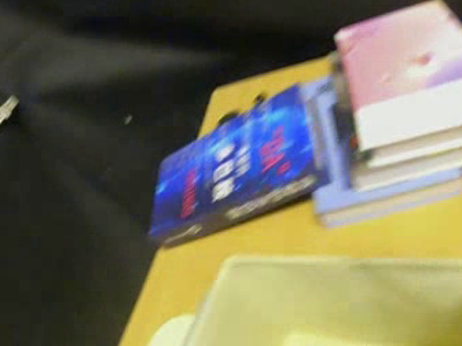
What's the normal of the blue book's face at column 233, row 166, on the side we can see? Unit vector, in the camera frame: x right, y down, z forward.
x=-0.63, y=-0.54, z=-0.55
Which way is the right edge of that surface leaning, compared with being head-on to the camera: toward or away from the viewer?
toward the viewer
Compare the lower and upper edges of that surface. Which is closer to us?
the lower edge
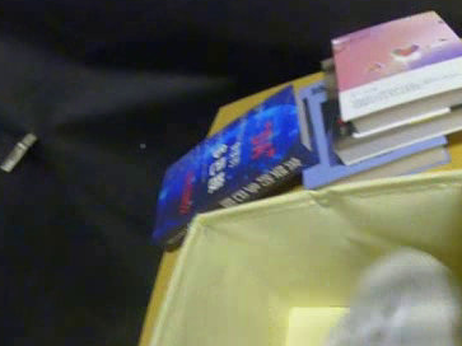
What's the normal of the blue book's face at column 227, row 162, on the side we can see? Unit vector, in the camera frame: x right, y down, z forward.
x=-0.68, y=-0.54, z=-0.49
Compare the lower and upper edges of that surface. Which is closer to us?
the lower edge
